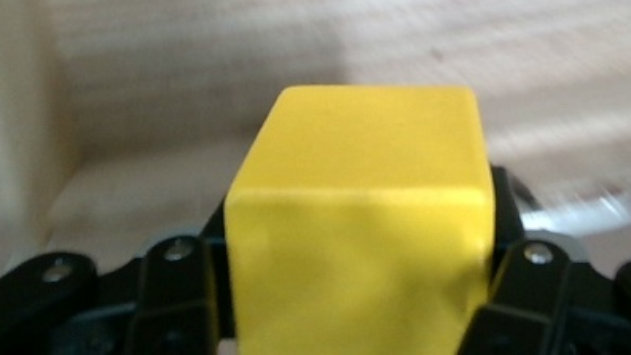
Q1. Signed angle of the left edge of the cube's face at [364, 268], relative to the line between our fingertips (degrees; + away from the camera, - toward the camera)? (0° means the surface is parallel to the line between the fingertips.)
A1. -1

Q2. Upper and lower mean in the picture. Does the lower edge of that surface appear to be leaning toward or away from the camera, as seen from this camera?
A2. Away from the camera.

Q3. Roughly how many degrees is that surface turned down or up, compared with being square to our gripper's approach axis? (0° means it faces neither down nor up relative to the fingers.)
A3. 5° down.

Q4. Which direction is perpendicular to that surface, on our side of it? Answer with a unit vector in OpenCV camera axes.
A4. [-0.13, 0.50, -0.86]

